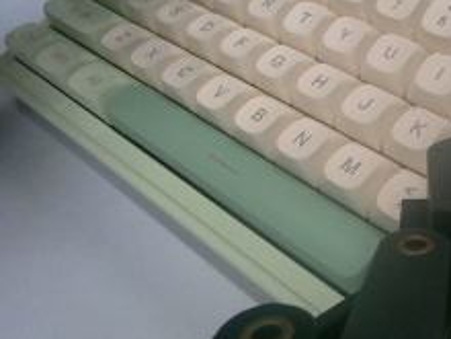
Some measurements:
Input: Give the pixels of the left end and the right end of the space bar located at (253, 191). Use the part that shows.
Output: (116, 94) and (369, 271)
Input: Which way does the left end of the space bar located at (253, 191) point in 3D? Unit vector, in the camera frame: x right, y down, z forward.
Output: [-0.59, -0.45, 0.67]
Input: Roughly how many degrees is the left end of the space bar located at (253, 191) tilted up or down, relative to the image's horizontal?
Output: 35° up.
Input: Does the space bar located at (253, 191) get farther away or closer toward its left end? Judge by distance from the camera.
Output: Farther away.
